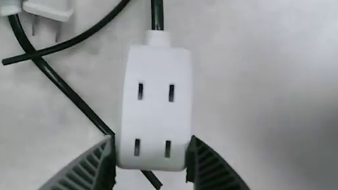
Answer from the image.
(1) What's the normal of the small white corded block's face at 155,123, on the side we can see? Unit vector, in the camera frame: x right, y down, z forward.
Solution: [0.10, 0.04, -0.99]
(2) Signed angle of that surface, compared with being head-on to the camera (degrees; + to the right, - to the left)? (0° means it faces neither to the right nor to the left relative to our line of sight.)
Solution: 3
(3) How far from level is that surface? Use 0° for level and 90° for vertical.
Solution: 20 degrees
